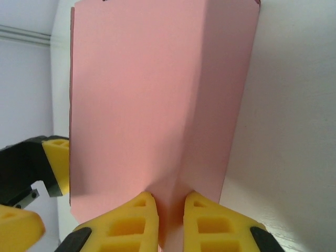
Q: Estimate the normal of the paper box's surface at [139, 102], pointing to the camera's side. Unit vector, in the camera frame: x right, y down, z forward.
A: x=-0.68, y=0.07, z=-0.73
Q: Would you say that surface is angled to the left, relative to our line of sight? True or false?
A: true
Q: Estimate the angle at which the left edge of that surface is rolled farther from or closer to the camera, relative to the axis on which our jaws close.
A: farther from the camera by 42°
